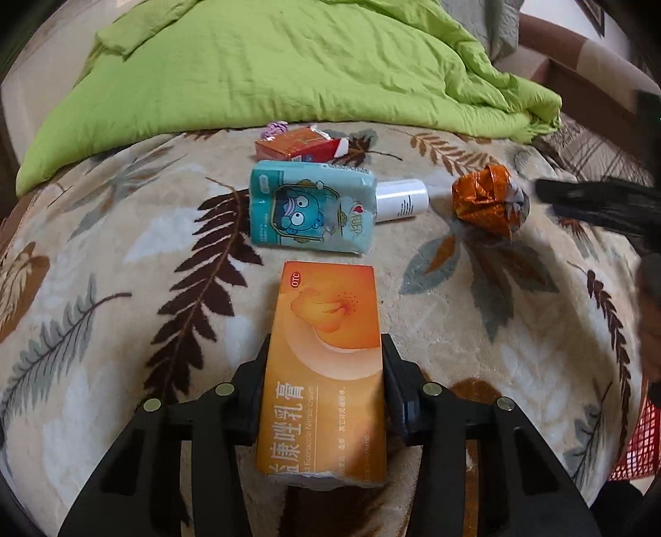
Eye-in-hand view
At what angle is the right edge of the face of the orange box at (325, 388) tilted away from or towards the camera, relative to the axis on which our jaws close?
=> away by 3 degrees
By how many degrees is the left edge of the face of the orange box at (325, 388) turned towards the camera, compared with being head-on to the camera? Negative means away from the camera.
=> 3
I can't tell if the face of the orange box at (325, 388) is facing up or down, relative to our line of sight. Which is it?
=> up
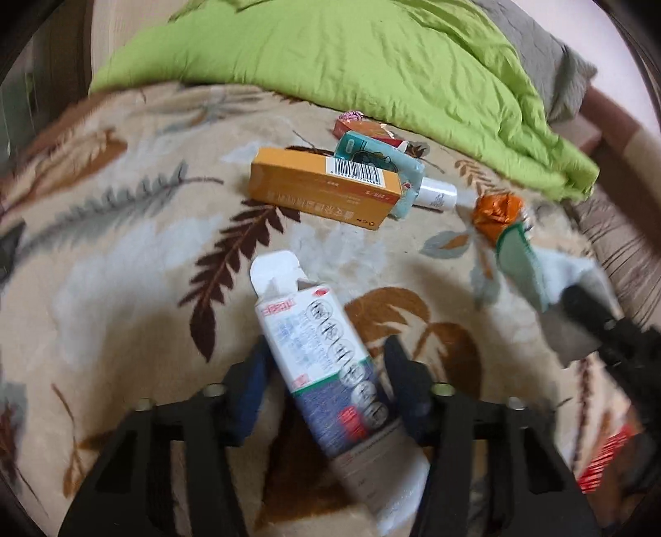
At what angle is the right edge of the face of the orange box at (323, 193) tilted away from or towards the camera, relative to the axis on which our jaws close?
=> towards by 4 degrees
